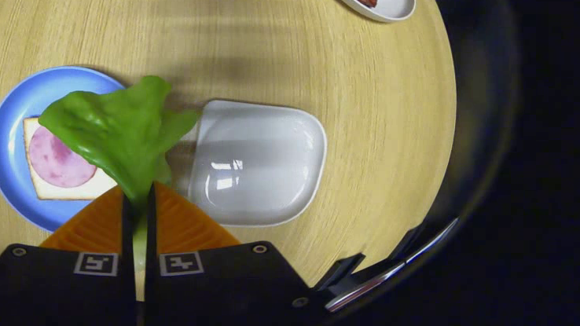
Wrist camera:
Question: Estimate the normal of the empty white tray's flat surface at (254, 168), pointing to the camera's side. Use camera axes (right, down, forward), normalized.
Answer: (0.35, 0.19, -0.92)

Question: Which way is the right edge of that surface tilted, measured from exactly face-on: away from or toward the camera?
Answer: Away from the camera.

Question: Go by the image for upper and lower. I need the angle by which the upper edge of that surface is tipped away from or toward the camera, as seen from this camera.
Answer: 13 deg toward the camera.

